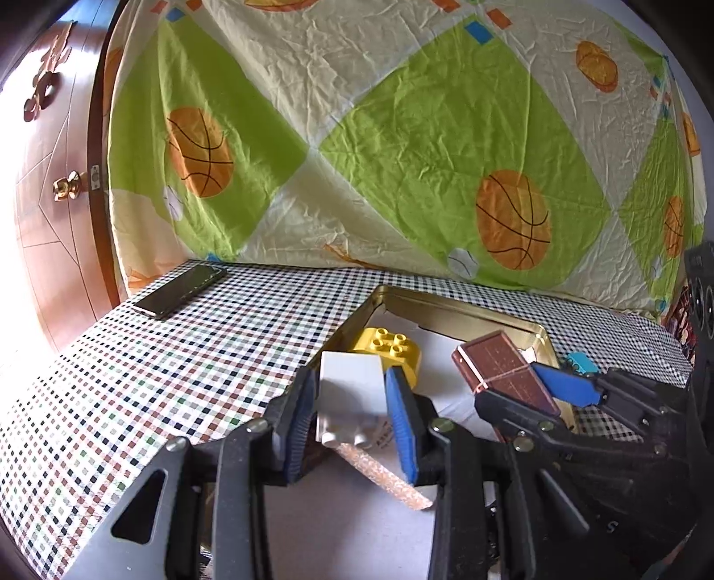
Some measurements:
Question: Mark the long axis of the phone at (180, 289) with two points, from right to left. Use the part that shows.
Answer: (223, 264) and (138, 317)

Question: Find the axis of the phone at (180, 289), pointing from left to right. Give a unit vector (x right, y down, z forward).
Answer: (0.32, -0.42, 0.85)

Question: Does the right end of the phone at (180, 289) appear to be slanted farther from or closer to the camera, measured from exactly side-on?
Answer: farther from the camera

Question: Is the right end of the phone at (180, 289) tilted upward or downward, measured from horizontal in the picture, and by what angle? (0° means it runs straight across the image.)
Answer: upward by 32°

